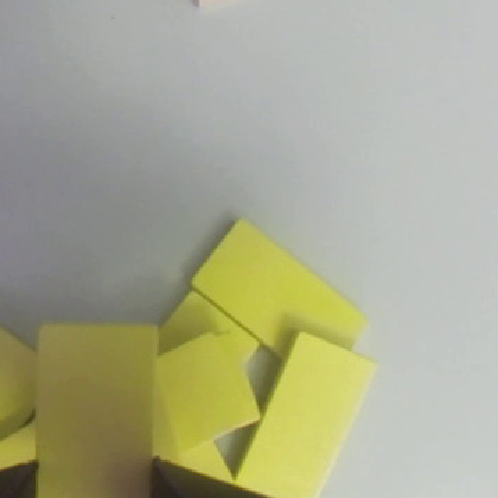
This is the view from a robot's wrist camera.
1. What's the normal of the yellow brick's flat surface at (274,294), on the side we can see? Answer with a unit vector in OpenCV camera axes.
(0.15, -0.21, -0.97)
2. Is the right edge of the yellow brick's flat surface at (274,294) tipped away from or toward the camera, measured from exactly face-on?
Away.
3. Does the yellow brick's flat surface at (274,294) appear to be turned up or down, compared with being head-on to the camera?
Up.
